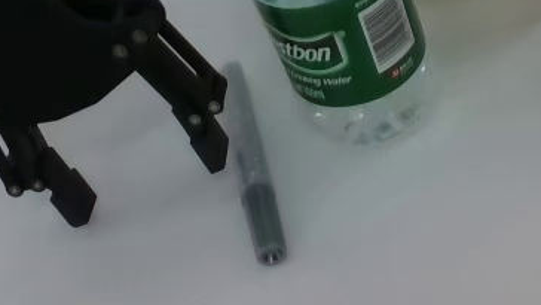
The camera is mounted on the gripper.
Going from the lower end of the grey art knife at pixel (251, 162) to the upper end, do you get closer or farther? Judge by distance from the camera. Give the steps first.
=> Ends: upper (229, 62); lower (272, 265)
Axis, lower to upper (right, down, forward): x=-0.16, y=-0.68, z=0.72
Result: farther
